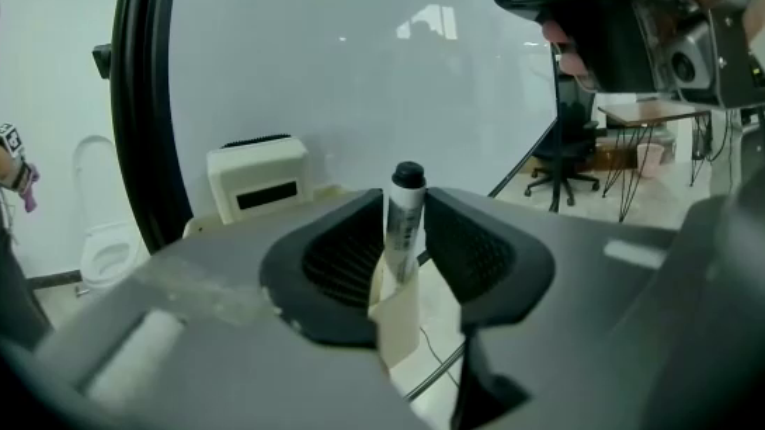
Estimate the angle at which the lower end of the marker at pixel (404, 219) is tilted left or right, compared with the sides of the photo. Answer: left by 5 deg
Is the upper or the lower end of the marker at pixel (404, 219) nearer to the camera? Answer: upper
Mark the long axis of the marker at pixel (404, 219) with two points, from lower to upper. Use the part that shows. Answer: (398, 283) and (409, 160)
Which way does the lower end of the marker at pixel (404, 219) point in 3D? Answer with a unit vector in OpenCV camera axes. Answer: x=-0.02, y=0.74, z=0.67
